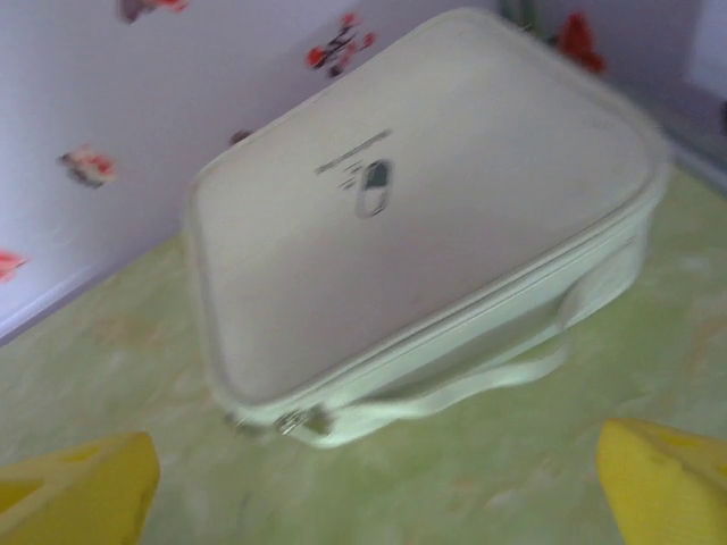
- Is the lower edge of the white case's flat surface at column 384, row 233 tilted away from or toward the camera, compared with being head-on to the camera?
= Toward the camera.
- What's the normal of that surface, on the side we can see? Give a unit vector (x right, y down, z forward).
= (-0.39, -0.50, -0.77)
